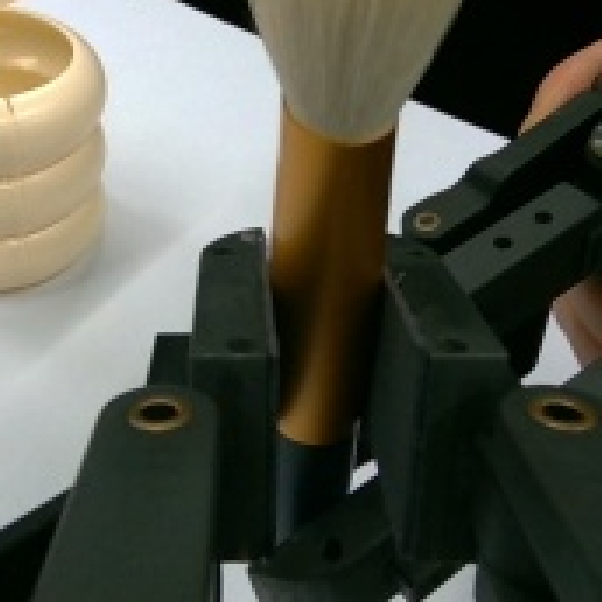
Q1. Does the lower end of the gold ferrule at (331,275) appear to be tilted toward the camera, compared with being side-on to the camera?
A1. Nope.

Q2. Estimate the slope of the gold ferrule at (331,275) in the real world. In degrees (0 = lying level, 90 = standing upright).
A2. 67°.

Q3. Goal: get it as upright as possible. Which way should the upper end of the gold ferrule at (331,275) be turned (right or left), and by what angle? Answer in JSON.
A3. {"turn": "right", "degrees": 12}

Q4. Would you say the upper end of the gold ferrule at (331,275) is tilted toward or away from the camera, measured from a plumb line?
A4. Away.

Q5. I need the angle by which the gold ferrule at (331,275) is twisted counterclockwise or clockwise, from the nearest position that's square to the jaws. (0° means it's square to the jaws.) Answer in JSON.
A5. {"direction": "clockwise", "degrees": 1}

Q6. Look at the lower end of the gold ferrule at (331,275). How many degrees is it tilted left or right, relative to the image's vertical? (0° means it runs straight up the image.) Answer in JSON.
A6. {"direction": "left", "degrees": 3}

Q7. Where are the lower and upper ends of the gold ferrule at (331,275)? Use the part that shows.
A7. (321,444) and (340,108)

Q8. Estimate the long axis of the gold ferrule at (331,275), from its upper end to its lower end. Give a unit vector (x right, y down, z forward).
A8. [-0.04, 0.91, 0.42]

